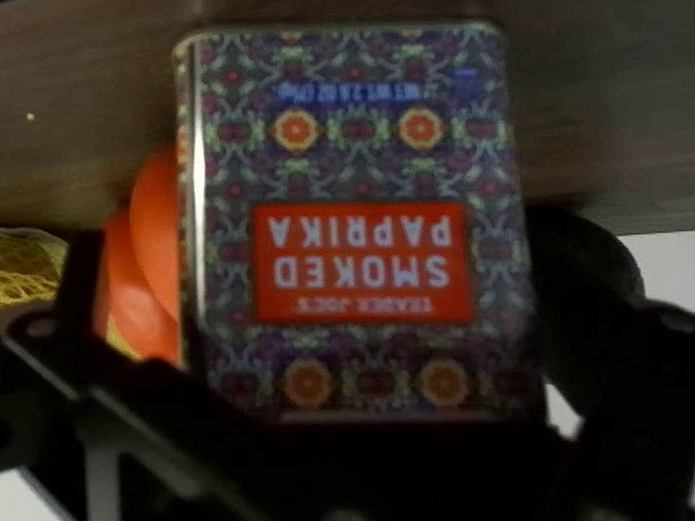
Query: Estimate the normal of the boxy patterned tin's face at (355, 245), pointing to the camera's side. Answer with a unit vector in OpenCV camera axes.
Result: [0.21, -0.15, -0.97]
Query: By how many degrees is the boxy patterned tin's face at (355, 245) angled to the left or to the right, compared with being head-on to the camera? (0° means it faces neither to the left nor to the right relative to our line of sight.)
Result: 13° right
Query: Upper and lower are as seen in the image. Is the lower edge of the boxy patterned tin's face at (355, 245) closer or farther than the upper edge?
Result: closer
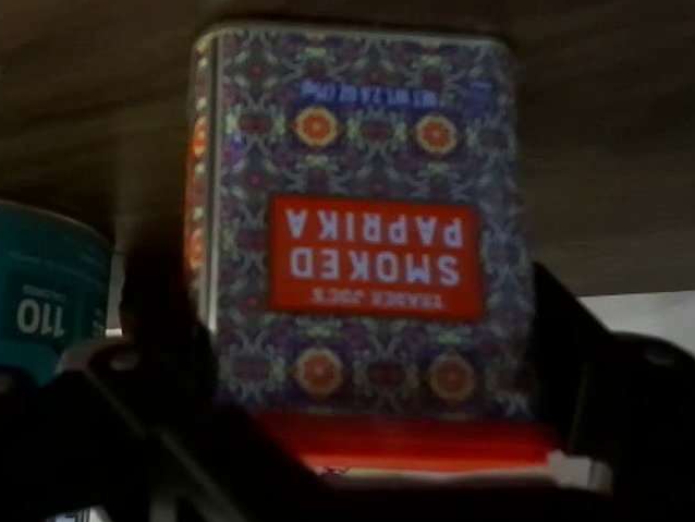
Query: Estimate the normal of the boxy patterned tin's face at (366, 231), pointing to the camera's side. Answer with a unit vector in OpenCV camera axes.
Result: [0.27, -0.26, -0.93]
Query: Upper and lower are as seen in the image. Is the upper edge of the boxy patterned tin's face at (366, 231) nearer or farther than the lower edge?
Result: farther
